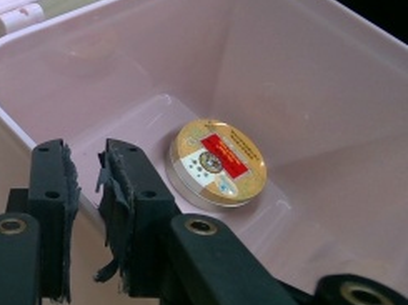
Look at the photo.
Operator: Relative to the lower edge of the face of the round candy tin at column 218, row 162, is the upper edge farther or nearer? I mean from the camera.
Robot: farther
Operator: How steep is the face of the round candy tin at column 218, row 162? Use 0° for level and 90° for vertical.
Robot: 5°
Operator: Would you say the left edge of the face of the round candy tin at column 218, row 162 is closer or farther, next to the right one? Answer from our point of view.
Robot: closer
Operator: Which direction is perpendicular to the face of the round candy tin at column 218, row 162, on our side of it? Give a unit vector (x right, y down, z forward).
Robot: (0.44, -0.50, -0.74)
